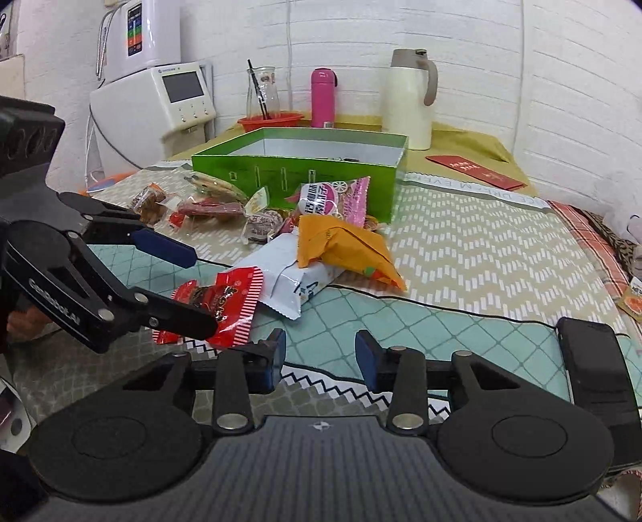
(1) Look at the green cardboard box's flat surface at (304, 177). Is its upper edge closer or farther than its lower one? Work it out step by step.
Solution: Normal (right, down, forward): (-0.33, 0.55, -0.77)
Result: closer
